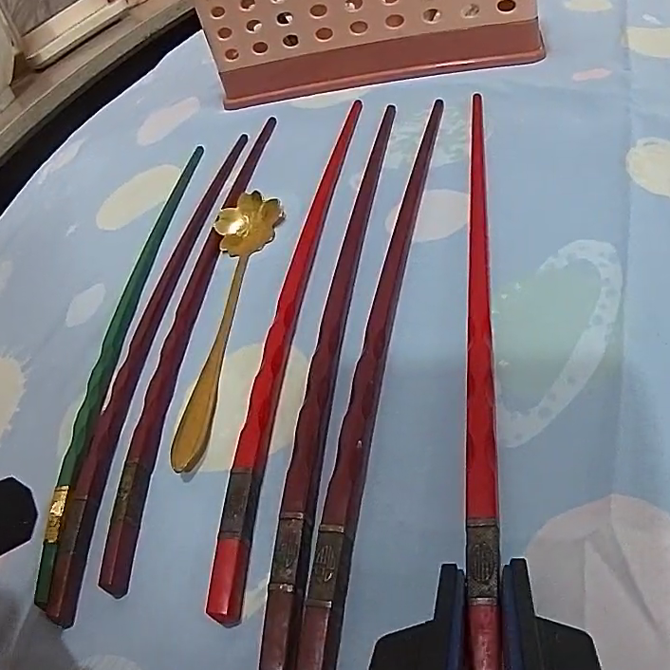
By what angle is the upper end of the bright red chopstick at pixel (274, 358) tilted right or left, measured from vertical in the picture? right by 15 degrees
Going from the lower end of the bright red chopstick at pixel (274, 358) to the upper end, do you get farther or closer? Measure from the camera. farther
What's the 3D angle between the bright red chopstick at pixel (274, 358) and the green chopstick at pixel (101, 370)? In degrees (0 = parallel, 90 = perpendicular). 5 degrees
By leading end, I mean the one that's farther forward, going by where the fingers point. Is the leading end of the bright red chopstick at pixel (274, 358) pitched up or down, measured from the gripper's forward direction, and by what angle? up by 44 degrees
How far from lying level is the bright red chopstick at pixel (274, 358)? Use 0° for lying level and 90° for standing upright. 0 degrees
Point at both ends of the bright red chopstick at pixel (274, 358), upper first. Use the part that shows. (359, 101) and (220, 623)
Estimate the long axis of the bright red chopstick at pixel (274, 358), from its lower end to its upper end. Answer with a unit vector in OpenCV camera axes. [0.15, -0.75, 0.64]
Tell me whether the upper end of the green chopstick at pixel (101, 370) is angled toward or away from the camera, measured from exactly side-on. away from the camera
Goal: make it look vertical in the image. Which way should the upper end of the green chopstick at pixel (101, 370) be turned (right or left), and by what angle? turn it left by 20 degrees
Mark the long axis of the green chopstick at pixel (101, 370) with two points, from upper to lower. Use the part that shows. (204, 148) and (39, 607)
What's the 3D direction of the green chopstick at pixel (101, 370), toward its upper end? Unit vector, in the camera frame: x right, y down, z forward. [0.07, -0.73, 0.68]
